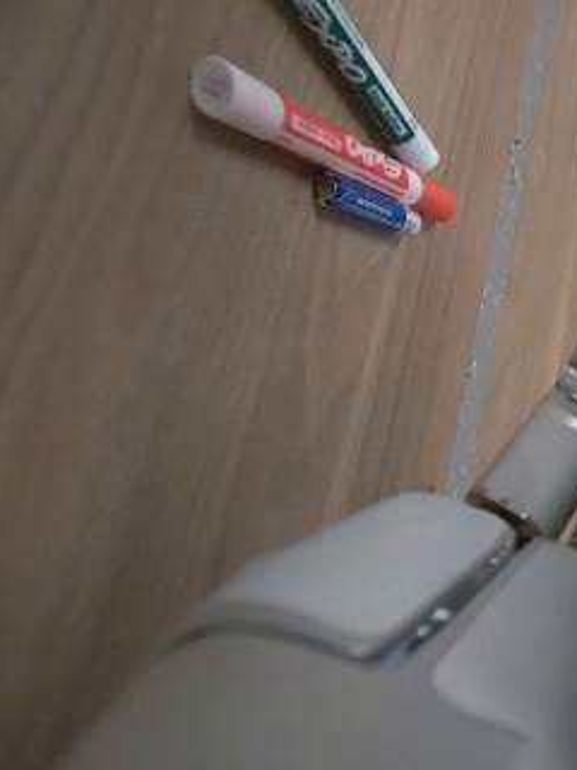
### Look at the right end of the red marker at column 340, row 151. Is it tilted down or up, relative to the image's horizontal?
down

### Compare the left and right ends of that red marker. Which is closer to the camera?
left

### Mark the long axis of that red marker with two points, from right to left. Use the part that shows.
column 455, row 209 and column 191, row 76

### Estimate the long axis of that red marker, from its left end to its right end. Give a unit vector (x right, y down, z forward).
x=0.75, y=-0.02, z=0.66

